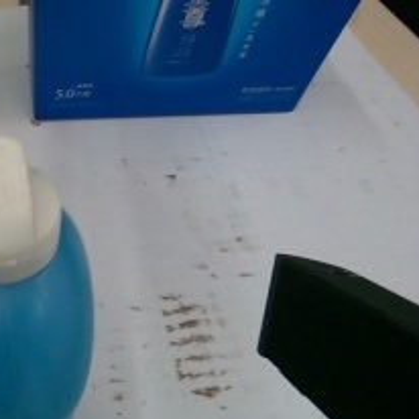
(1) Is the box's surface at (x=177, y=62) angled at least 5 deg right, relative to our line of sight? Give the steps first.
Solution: Normal (right, down, forward): x=0.25, y=0.77, z=-0.59
Result: yes
